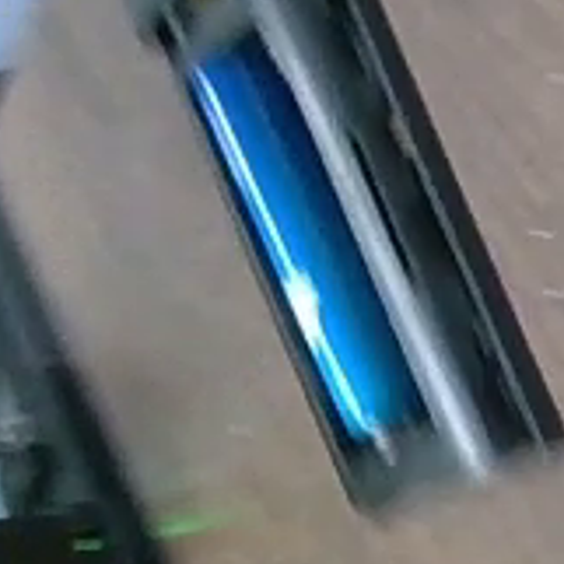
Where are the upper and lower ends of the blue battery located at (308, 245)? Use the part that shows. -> (224, 48) and (390, 438)
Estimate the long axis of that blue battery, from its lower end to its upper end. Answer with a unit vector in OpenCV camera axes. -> x=-0.37, y=-0.90, z=0.22
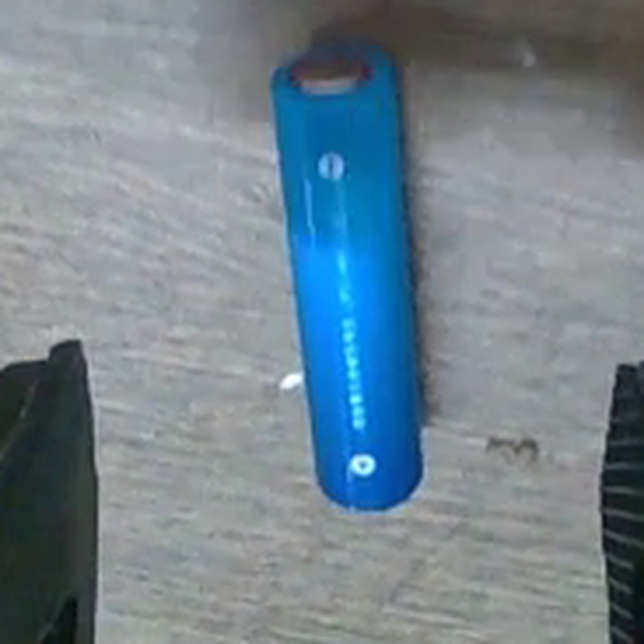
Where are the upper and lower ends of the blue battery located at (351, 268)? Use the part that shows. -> (334, 42) and (369, 510)
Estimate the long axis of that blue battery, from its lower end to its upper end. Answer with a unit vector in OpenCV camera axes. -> x=-0.07, y=-0.78, z=-0.62
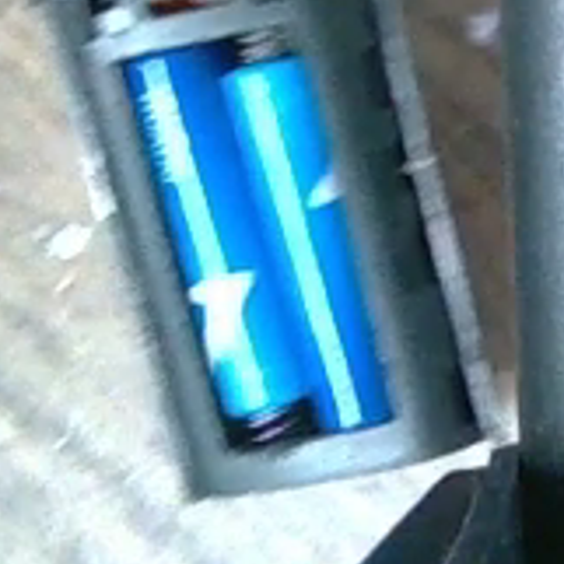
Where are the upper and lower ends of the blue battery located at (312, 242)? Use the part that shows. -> (263, 59) and (362, 426)
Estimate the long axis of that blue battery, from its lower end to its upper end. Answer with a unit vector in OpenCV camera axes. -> x=-0.27, y=-0.95, z=-0.14
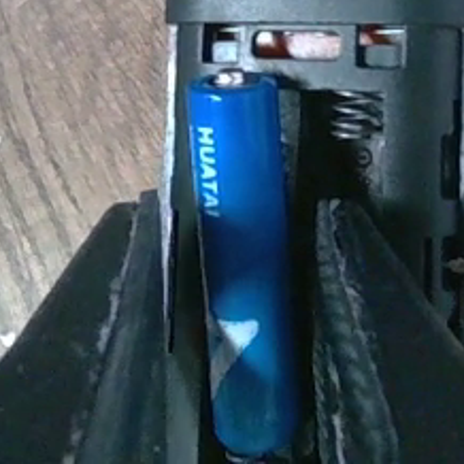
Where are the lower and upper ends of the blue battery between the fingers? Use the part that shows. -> (264, 455) and (228, 70)
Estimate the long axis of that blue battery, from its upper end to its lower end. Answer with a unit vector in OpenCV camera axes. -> x=0.09, y=0.93, z=0.34
